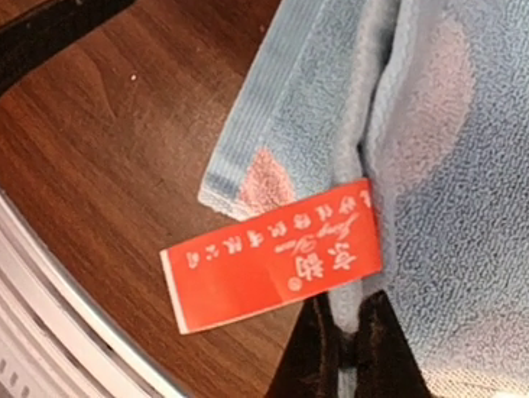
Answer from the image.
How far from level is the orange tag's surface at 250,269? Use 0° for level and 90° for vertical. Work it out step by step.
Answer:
Normal (right, down, forward): (-0.18, 0.00, -0.98)
Up: (-0.39, 0.25, -0.89)
Result: 19 degrees
